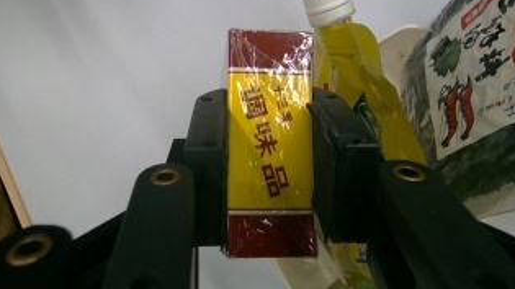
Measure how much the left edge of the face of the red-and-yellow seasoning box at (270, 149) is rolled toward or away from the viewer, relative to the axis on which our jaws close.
Toward the viewer by 2°.
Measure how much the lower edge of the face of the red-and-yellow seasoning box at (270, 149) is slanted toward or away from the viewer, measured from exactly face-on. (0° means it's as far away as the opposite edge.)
Away from the viewer by 1°.
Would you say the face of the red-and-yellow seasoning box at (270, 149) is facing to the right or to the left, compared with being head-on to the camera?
To the right.
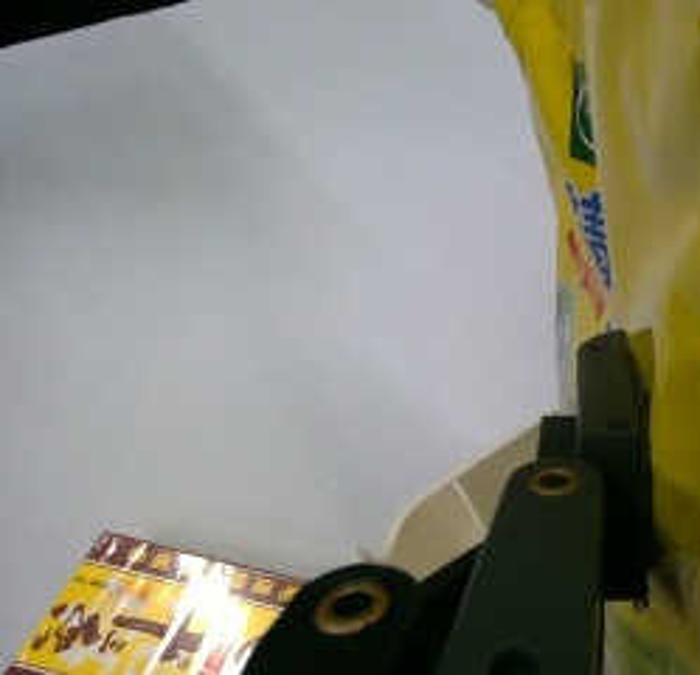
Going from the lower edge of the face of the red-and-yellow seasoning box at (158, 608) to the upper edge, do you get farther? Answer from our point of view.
Yes.
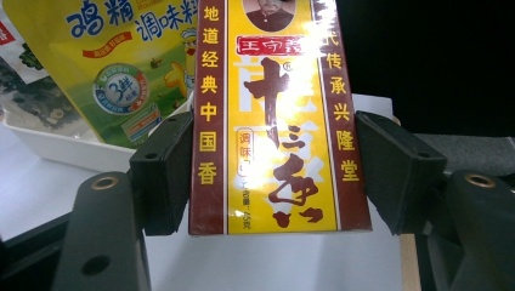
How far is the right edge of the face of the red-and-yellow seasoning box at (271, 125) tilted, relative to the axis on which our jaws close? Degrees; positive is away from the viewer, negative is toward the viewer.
3
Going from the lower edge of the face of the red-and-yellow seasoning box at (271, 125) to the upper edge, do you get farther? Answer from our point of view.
Yes.
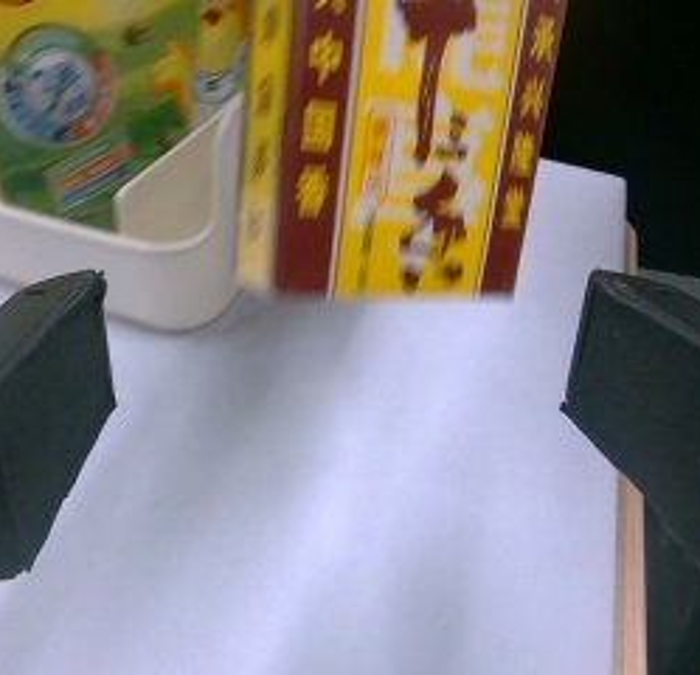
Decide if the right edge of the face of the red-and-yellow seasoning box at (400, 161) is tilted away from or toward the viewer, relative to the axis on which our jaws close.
Away from the viewer.
